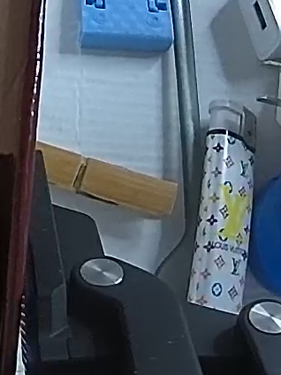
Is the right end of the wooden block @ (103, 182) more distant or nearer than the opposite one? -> More distant
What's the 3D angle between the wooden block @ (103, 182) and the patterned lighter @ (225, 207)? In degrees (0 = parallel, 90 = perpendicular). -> 82 deg
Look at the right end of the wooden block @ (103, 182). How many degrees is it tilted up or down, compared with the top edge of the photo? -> Down by 19 deg
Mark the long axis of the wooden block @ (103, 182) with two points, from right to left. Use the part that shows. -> (174, 205) and (32, 156)
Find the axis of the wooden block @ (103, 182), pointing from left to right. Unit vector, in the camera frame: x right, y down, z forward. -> x=0.91, y=0.32, z=0.27
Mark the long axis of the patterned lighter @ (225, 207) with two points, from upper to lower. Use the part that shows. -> (229, 103) and (214, 312)
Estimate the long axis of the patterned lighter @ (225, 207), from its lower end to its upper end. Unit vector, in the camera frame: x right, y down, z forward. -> x=0.10, y=-0.95, z=0.29
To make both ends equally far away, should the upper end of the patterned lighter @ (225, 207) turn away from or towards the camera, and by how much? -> Turn it towards the camera by 16 deg
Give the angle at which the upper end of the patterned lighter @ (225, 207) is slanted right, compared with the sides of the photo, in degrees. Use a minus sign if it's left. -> 4
